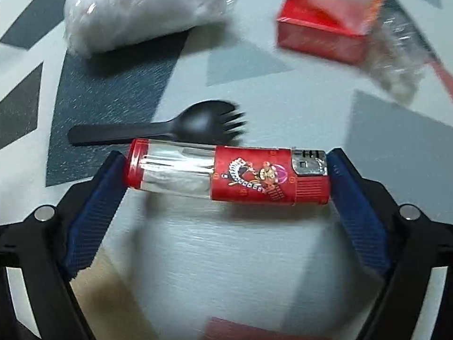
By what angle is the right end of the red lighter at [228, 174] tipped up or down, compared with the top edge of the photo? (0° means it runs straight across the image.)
down by 5 degrees
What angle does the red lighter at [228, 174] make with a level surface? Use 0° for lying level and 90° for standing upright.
1 degree
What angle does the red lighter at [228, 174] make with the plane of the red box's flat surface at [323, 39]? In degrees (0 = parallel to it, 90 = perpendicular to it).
17 degrees
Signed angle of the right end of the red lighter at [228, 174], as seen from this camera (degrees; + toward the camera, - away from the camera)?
5
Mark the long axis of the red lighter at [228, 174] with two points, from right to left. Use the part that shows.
[330, 179] and [127, 162]
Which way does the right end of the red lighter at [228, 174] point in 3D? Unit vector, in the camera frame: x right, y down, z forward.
x=0.99, y=0.08, z=-0.09
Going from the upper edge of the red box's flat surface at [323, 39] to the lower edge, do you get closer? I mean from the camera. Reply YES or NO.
NO
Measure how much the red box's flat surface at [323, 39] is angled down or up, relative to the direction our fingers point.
down by 32 degrees
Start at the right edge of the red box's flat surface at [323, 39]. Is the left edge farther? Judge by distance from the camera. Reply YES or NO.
YES
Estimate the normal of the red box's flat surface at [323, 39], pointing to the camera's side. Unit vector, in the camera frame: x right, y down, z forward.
x=-0.40, y=0.83, z=-0.39
